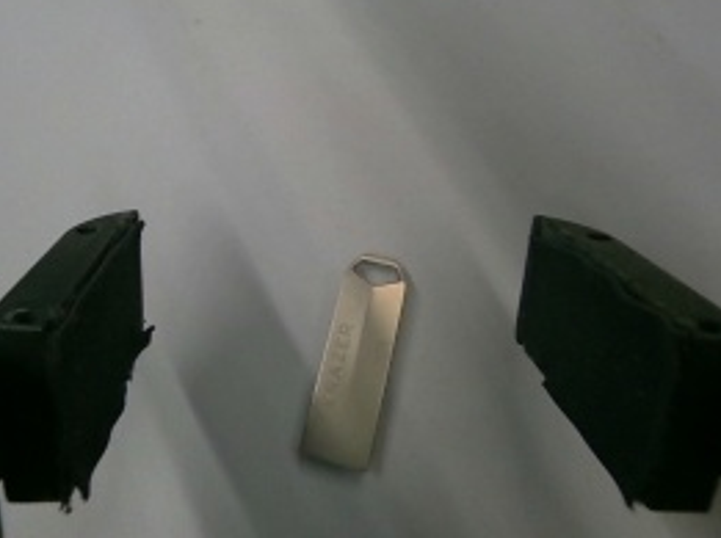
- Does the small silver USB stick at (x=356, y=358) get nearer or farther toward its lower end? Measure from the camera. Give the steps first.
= Ends: lower (x=327, y=464); upper (x=383, y=258)
Axis, upper to lower (right, down, forward): [-0.26, 0.92, -0.29]
Result: Nearer.
